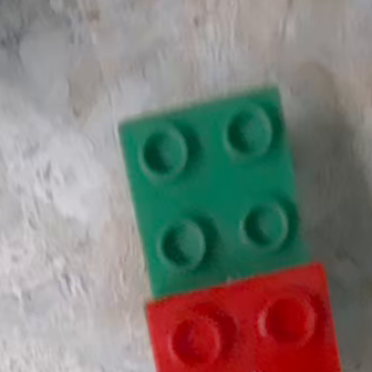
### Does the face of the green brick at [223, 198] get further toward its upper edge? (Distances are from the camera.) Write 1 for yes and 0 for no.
1

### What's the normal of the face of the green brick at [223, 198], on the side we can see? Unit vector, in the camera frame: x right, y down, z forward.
(0.02, -0.19, -0.98)

